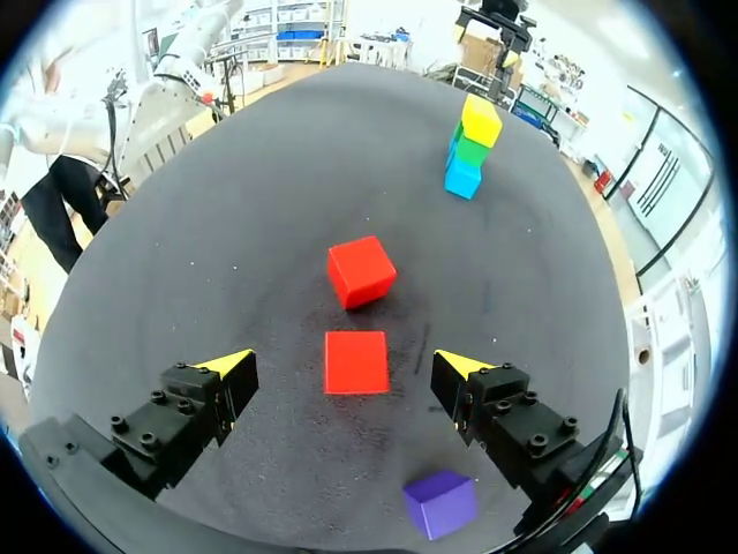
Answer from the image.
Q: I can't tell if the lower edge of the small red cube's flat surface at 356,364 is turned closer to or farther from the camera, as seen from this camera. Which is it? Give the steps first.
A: Normal (right, down, forward): [0.17, -0.48, -0.86]
Result: Closer to the camera.
